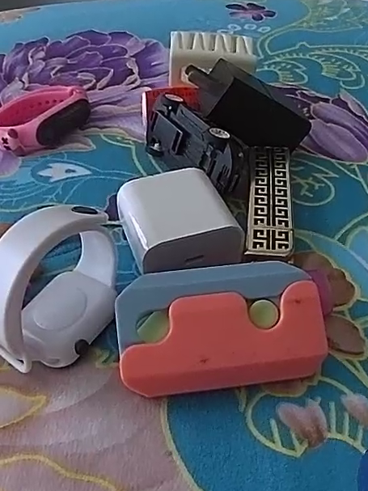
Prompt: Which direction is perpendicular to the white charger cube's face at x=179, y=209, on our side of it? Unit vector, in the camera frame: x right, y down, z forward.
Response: x=-0.02, y=-0.70, z=-0.72

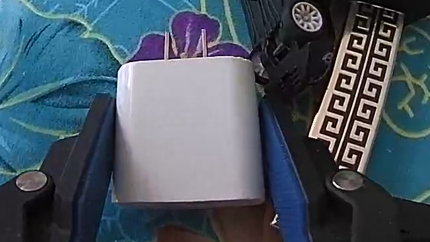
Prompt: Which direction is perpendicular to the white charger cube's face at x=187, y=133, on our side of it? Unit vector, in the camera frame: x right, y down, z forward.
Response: x=-0.08, y=-0.27, z=-0.96

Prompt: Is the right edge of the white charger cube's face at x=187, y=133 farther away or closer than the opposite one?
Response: closer

